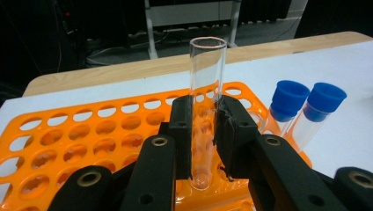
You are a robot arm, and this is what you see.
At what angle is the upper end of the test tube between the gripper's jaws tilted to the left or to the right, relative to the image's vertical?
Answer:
To the right by 4°.
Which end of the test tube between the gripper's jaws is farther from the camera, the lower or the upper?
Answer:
The lower end.
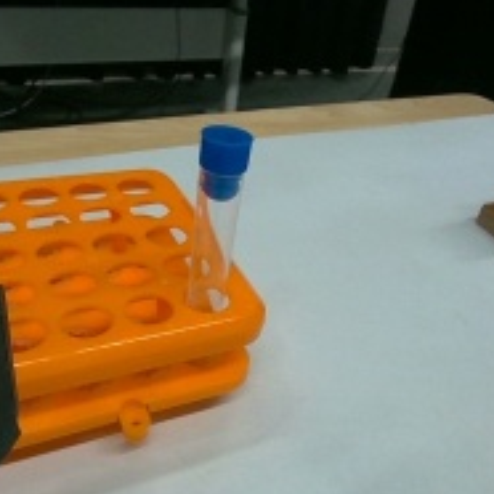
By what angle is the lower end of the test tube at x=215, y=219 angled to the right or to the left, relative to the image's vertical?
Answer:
To the left by 7°.
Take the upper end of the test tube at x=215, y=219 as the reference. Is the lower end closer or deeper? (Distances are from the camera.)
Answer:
Deeper.
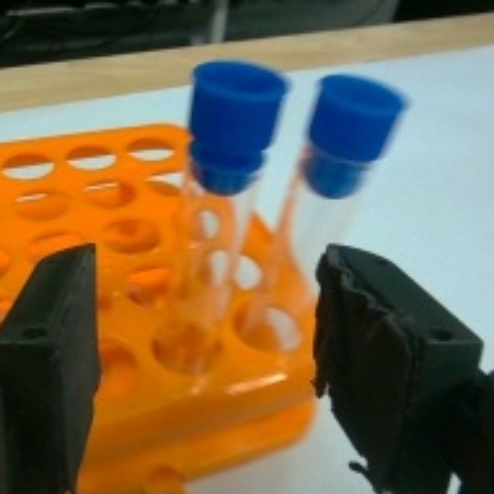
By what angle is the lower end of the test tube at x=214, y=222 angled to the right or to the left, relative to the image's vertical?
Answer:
To the left by 7°.
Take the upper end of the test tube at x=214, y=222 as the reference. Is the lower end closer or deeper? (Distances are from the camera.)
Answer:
Deeper.
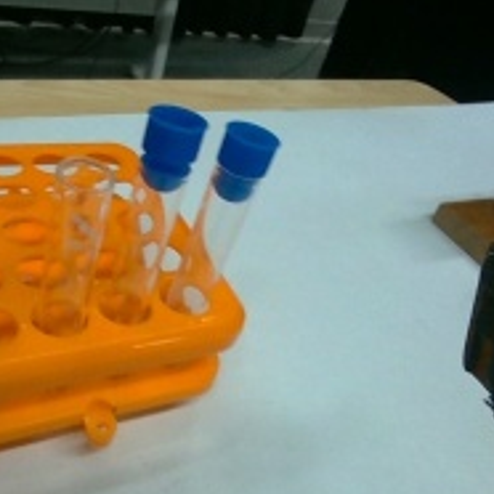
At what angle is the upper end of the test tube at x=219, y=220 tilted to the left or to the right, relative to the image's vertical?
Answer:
To the right by 22°.
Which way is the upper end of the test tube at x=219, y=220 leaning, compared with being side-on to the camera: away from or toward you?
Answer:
Toward me.
